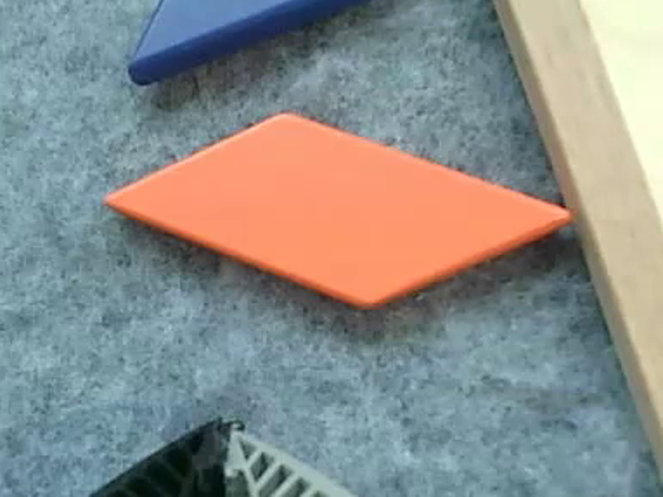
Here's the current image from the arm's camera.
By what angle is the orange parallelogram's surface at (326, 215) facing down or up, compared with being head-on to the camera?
11° up.
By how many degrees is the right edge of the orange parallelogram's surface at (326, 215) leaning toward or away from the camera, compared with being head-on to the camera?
4° toward.
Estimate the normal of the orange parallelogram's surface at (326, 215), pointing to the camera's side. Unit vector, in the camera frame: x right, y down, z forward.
[-0.07, -0.14, -0.99]
